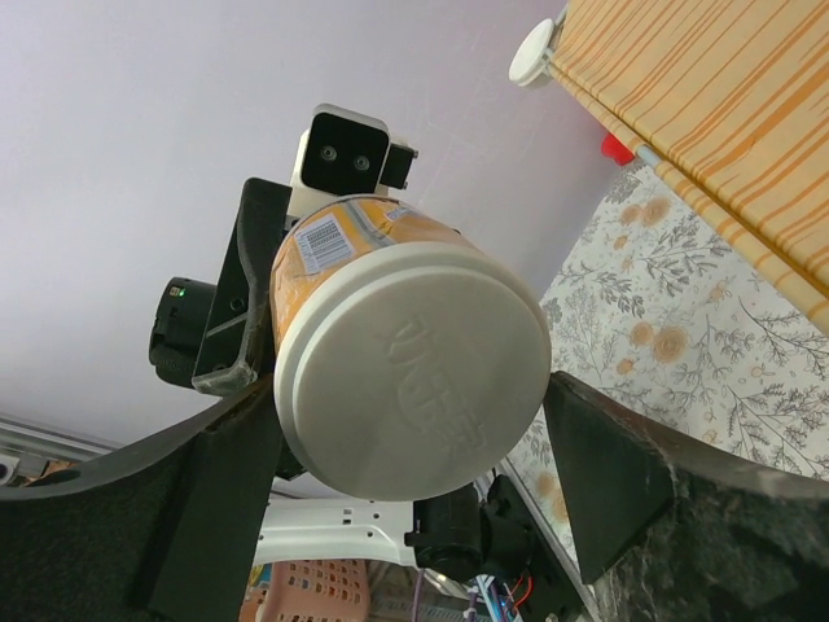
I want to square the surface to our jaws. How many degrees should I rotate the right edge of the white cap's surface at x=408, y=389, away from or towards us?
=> turn it 15 degrees towards us
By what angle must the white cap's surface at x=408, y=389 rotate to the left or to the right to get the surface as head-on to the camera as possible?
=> turn it 16 degrees left
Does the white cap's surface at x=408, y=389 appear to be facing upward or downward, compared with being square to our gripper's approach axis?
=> up
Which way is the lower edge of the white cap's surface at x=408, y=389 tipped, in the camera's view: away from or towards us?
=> away
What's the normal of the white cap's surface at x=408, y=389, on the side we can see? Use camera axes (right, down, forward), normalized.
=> (0.24, 0.40, -0.89)
